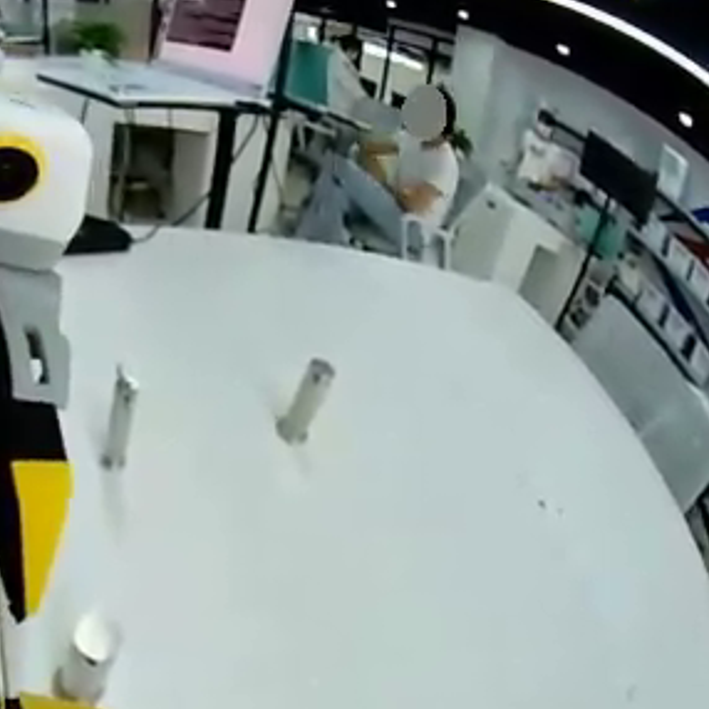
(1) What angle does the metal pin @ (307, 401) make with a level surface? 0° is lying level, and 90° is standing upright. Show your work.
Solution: Ends: upper (326, 362); lower (286, 440)
Axis, lower to upper (right, down, forward): x=0.45, y=-0.78, z=-0.43
Up: x=0.41, y=-0.80, z=-0.44
Result: 87 degrees
